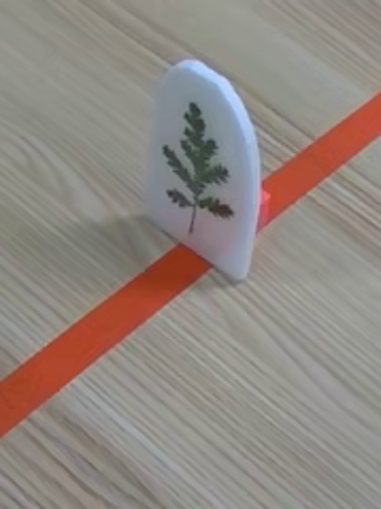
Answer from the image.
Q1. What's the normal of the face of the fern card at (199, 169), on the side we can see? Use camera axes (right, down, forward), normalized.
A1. [-0.63, 0.57, -0.53]

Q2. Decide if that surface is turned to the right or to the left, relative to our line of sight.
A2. left

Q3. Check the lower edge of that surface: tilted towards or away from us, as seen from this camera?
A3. away

